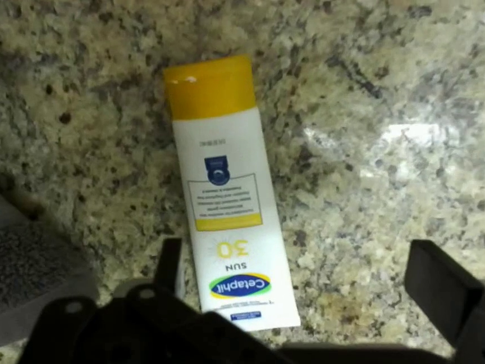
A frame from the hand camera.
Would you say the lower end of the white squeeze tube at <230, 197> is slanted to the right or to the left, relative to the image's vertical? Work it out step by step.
Ends: lower <253, 334>; upper <206, 59>
Result: right
